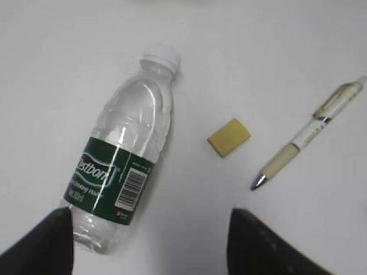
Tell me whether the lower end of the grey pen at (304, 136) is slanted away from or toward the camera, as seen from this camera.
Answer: Toward the camera
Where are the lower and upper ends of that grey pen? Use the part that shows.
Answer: (251, 190) and (363, 74)
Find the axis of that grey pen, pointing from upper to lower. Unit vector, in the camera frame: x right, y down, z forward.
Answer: x=-0.70, y=0.70, z=-0.17
